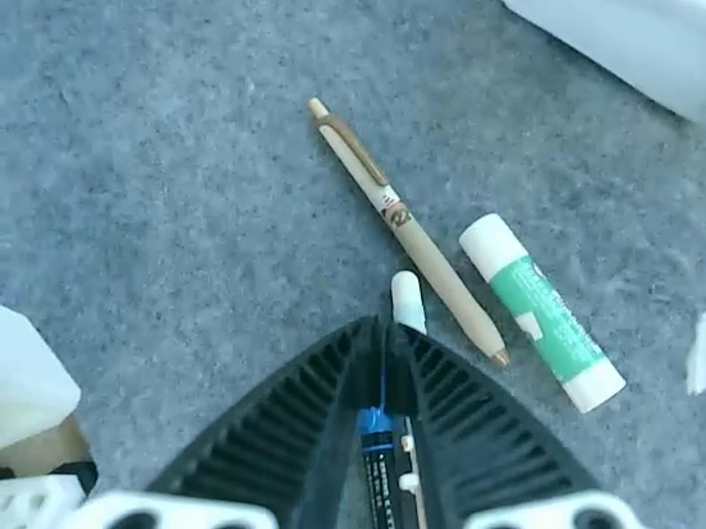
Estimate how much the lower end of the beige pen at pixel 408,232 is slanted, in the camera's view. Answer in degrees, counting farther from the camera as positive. -17
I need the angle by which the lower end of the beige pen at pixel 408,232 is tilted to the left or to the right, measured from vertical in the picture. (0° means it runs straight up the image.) 37° to the right
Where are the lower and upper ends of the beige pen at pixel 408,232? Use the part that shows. 507,364 and 310,99
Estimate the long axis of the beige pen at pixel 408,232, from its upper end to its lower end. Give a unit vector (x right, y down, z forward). x=0.55, y=0.79, z=-0.28
